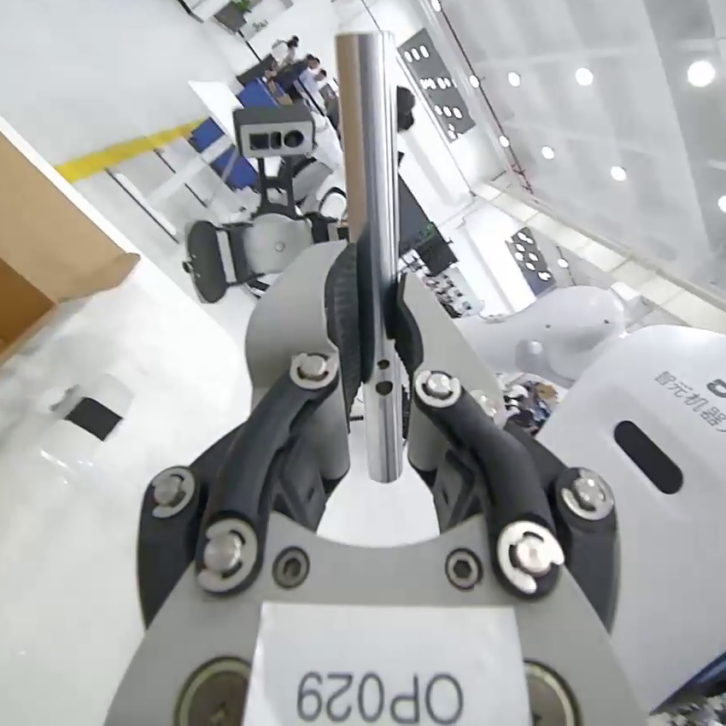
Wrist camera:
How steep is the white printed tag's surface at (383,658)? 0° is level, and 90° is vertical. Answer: 58°
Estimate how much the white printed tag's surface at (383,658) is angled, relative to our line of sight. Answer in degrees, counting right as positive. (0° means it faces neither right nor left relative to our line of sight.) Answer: 2
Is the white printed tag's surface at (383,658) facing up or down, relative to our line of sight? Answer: Up
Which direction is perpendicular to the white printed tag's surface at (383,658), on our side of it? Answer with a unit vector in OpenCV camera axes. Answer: x=0.00, y=-0.66, z=-0.75
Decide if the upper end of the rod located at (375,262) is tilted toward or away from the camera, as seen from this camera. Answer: Toward
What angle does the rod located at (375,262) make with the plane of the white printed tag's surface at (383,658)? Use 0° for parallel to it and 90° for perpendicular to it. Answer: 72°
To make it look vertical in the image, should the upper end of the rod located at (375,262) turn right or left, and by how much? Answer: Turn it 3° right
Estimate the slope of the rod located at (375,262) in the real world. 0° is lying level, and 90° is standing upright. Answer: 32°
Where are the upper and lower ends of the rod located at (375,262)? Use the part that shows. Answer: (364,32) and (386,482)
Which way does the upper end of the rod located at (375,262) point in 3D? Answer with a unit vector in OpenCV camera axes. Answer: x=-0.06, y=-0.85, z=-0.52
